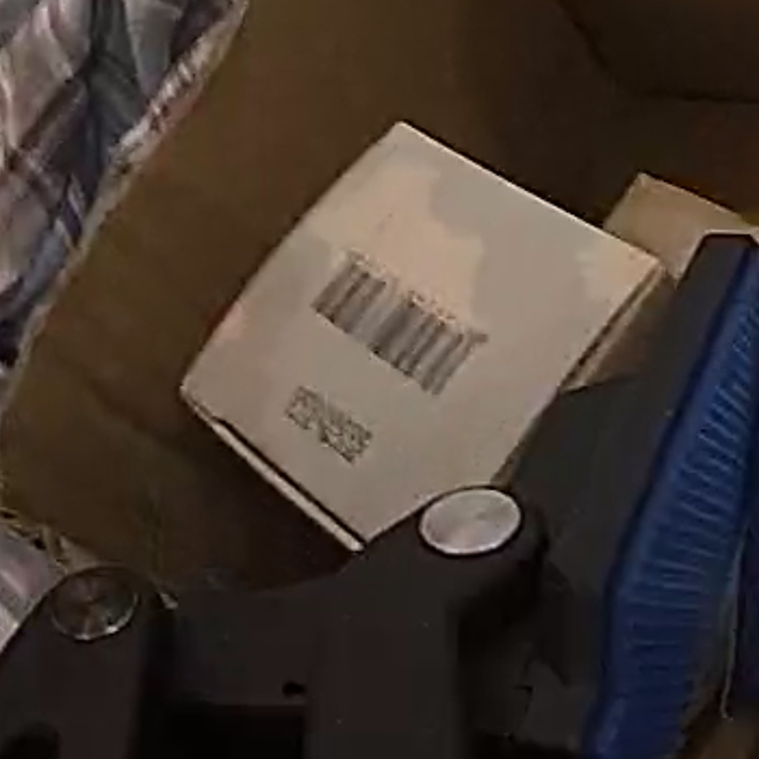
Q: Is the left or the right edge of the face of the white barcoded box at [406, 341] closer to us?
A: right
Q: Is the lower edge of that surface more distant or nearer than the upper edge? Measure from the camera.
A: nearer
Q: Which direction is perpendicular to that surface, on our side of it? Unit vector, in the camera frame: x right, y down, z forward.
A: x=-0.49, y=-0.43, z=-0.76
